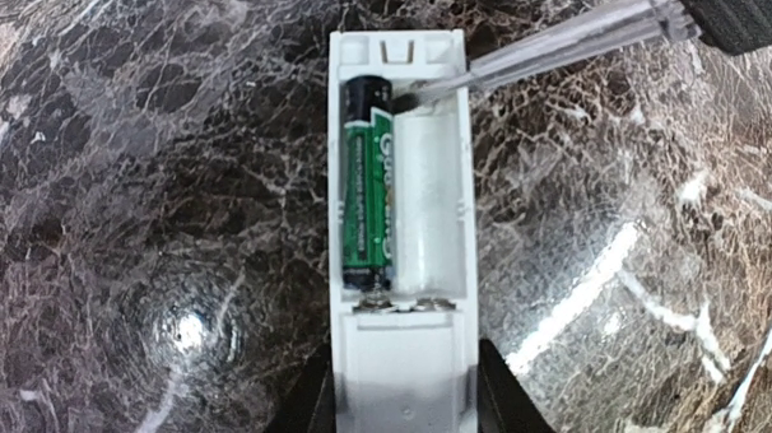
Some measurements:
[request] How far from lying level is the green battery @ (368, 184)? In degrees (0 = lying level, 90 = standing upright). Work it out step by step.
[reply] Ends: lower (369, 290); upper (368, 76)
Axis, upper to lower (right, down, forward): (0.02, 0.99, -0.12)
Up: (0.05, -0.04, -1.00)
Result: 5°
